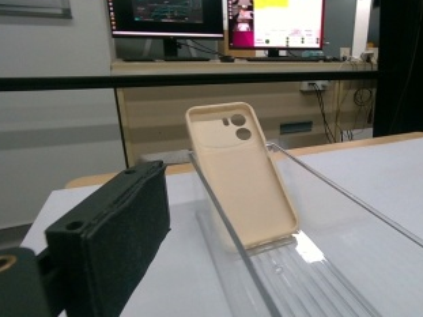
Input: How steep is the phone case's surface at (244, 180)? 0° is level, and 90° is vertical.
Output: 38 deg
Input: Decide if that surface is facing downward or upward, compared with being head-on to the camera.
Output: up
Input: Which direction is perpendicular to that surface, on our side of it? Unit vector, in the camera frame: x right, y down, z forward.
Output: (0.03, -0.53, -0.85)
